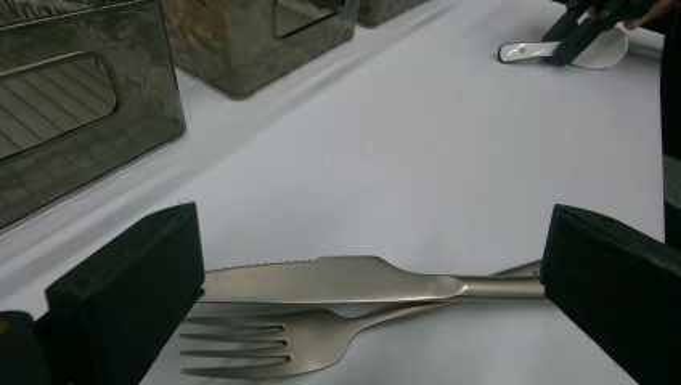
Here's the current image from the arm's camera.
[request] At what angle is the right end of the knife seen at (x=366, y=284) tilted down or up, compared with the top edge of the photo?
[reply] 2 degrees down.
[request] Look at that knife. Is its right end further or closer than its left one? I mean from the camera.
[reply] Further.
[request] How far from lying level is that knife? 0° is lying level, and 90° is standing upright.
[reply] 5 degrees.
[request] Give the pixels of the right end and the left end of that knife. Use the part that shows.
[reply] (x=543, y=289) and (x=202, y=279)
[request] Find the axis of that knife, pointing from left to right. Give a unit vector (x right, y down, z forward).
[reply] x=0.97, y=0.09, z=0.21
